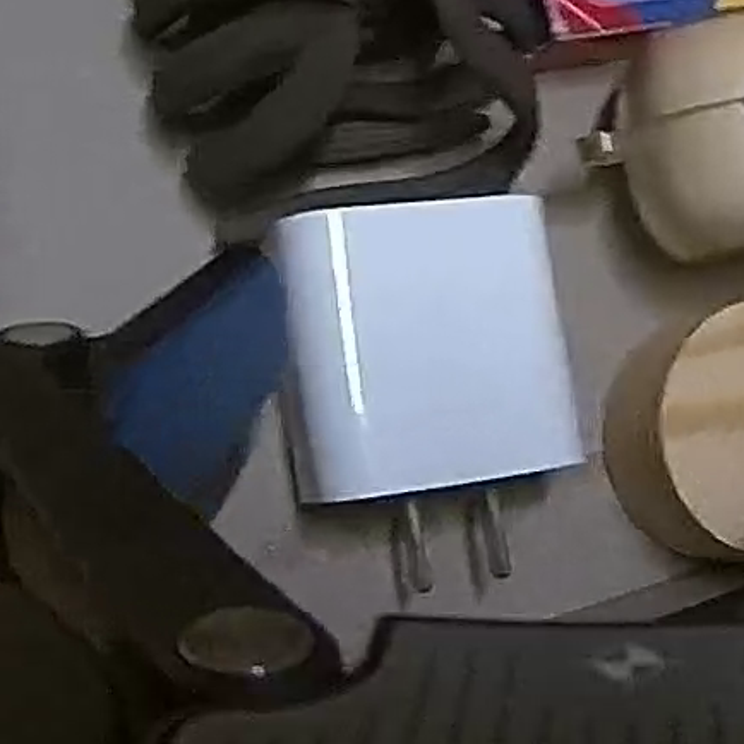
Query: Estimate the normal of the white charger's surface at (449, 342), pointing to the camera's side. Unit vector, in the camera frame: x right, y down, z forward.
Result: x=0.24, y=-0.07, z=-0.97
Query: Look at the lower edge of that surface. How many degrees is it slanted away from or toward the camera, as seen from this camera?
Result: 6° toward
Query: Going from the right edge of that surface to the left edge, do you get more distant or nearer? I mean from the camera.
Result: Nearer
